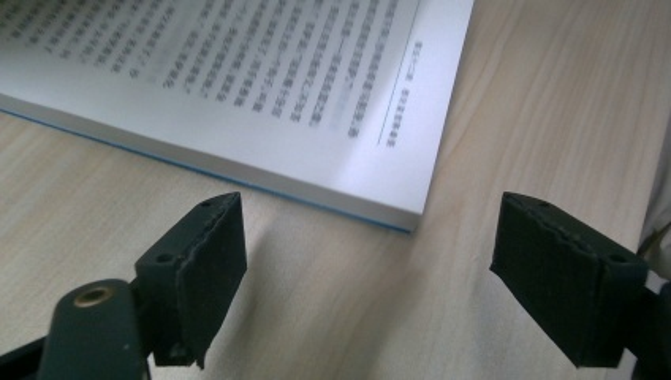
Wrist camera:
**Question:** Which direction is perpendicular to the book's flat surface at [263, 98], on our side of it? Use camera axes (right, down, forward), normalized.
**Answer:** [0.07, -0.37, -0.93]

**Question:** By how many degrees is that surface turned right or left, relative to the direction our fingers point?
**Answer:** 5 deg right

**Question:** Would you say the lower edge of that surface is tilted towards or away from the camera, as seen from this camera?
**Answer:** towards the camera

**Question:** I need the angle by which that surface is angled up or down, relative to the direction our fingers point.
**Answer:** 39 deg up

